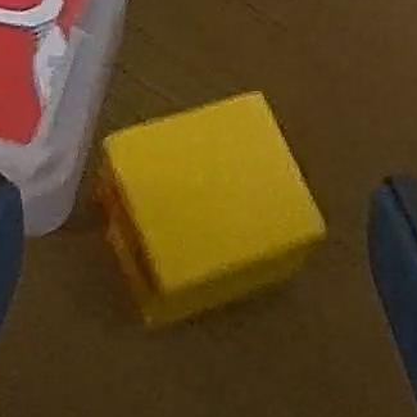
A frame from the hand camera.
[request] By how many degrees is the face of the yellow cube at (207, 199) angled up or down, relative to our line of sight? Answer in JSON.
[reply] {"direction": "up", "degrees": 21}
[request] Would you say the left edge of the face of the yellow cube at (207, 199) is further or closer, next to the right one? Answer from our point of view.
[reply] closer
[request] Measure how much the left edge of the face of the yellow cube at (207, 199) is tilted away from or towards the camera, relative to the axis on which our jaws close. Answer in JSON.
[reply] {"direction": "towards", "degrees": 7}
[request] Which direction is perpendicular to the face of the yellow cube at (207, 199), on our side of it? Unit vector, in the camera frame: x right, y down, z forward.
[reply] [0.14, -0.34, -0.93]
